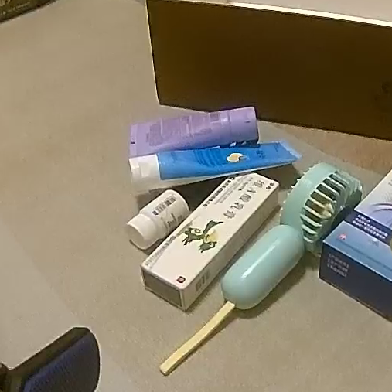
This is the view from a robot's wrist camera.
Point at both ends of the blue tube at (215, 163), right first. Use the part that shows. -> (299, 151) and (130, 175)
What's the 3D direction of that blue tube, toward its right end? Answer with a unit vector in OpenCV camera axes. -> [0.93, -0.15, 0.32]
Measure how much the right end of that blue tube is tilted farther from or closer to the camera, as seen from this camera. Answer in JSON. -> {"direction": "farther", "degrees": 22}
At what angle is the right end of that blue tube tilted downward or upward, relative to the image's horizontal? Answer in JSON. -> {"direction": "up", "degrees": 8}
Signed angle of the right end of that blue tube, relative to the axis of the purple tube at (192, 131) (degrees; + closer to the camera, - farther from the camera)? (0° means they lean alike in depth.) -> -32
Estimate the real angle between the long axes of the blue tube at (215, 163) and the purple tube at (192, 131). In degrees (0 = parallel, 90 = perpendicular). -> 32°
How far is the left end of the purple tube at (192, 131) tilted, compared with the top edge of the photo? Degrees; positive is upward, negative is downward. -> -7
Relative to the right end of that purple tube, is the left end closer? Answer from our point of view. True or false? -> False
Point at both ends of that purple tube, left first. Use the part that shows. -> (127, 140) and (257, 123)
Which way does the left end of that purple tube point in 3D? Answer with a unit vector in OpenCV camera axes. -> [-0.97, 0.10, 0.22]
